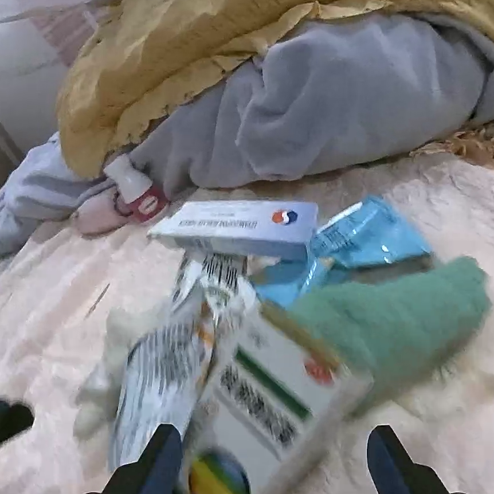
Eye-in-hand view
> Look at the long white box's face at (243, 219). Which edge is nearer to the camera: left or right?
the right edge
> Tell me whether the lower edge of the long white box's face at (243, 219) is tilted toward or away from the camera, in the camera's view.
toward the camera
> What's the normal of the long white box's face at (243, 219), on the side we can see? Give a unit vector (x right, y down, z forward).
(-0.18, -0.71, -0.68)
